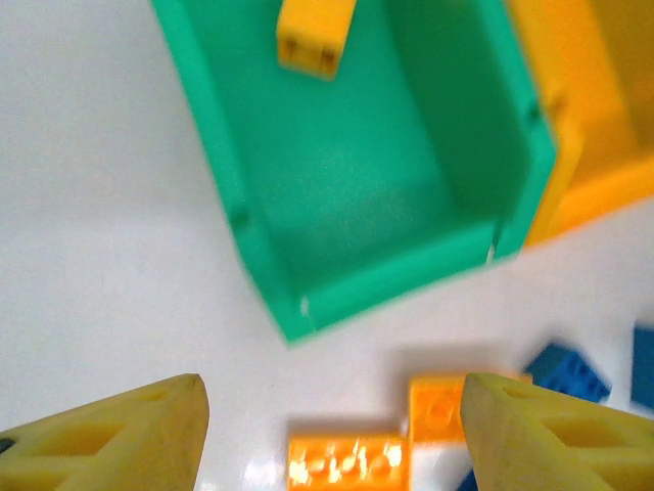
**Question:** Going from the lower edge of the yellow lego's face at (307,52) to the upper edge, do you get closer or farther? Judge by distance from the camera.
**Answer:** closer

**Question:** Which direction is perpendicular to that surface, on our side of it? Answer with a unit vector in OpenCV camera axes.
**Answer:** (-0.23, 0.97, -0.08)

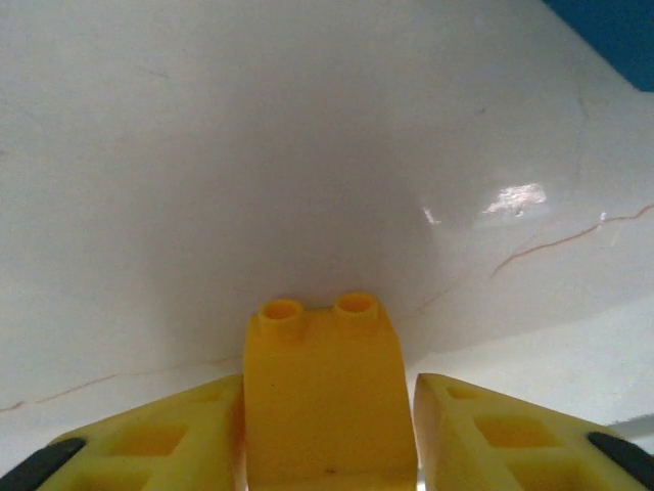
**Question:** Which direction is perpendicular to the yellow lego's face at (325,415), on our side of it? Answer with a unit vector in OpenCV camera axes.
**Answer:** (0.05, -0.40, -0.91)

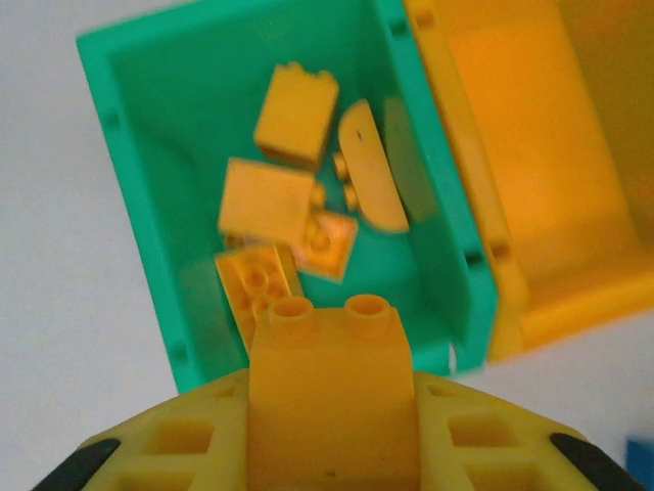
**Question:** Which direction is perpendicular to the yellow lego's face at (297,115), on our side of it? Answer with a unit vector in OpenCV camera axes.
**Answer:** (0.04, -0.04, -1.00)

